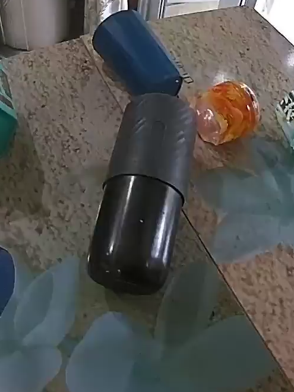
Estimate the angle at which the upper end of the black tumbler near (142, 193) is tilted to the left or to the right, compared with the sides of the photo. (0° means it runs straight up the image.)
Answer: Right by 11°.
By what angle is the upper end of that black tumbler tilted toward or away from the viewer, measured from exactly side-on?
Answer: Away by 25°.
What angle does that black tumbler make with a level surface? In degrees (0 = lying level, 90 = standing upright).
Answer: 7°.
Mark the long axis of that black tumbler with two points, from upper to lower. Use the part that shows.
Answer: (162, 93) and (124, 293)
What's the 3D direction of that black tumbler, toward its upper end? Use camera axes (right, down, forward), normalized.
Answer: (0.17, -0.91, 0.38)
